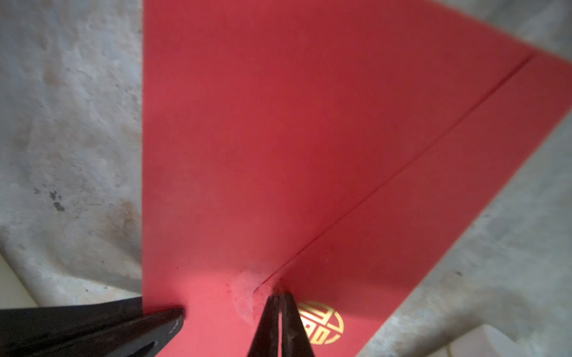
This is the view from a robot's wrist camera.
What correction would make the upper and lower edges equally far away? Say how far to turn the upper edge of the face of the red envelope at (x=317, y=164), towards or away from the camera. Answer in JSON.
{"turn": "away", "degrees": 14}
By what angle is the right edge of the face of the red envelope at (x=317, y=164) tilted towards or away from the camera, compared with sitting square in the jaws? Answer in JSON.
{"direction": "towards", "degrees": 12}
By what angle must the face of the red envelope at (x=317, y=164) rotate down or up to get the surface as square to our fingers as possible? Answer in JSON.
{"turn": "down", "degrees": 5}
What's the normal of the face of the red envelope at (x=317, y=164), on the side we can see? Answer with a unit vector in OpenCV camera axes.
x=-0.15, y=0.30, z=-0.94
